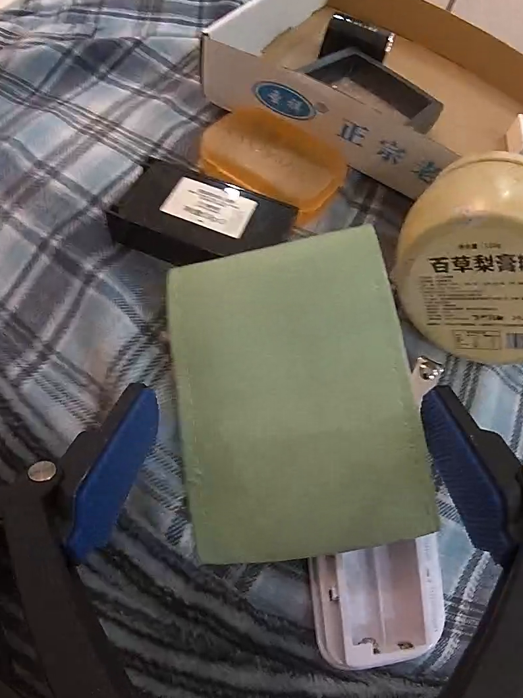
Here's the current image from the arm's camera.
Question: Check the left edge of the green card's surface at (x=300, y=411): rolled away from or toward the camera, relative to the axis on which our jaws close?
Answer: away

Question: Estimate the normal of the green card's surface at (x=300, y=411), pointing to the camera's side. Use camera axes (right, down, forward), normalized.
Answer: [-0.23, -0.27, -0.94]

